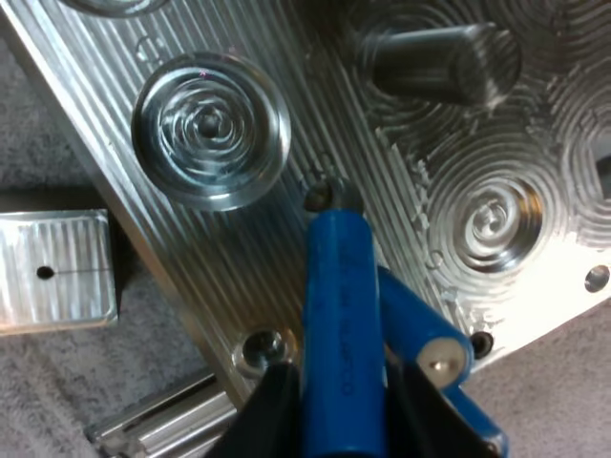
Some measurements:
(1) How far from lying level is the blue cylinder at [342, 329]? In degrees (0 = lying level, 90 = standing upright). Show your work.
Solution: Ends: upper [341, 210]; lower [344, 457]
Axis, lower to upper (right, down, forward): (0.04, -0.58, 0.81)
Up: (0.25, 0.29, -0.93)
Result: 65 deg
